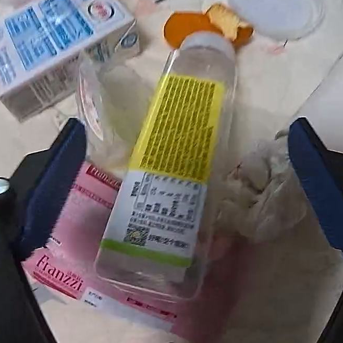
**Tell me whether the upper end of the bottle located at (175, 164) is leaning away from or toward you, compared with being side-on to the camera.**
away

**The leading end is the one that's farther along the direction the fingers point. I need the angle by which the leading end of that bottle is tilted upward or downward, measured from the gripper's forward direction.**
up by 24 degrees

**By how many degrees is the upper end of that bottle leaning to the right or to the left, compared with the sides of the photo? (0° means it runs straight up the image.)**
right by 14 degrees

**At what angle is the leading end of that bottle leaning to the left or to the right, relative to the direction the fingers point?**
right by 12 degrees

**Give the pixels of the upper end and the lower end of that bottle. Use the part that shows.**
(206, 31) and (142, 293)

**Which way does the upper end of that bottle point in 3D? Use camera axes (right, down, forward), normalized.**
[0.21, -0.87, 0.44]

